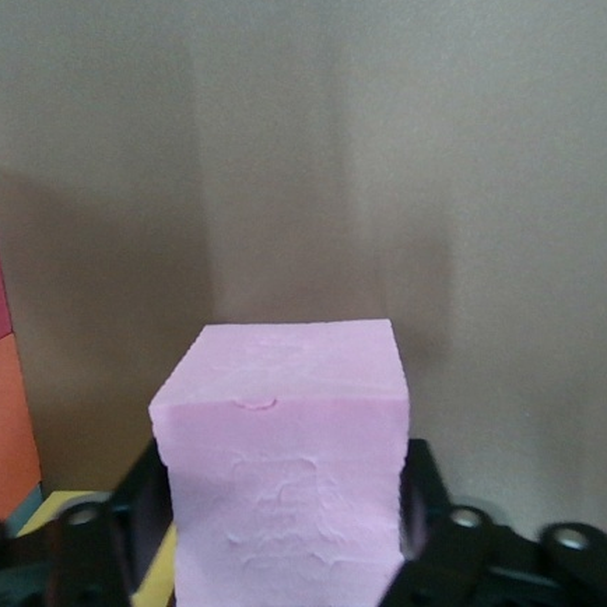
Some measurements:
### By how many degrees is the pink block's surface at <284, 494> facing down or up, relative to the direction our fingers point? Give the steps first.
Normal (right, down, forward): (-0.05, 0.30, -0.95)
Fingers: (0.04, -0.14, 0.99)
Result: Down by 9 degrees.

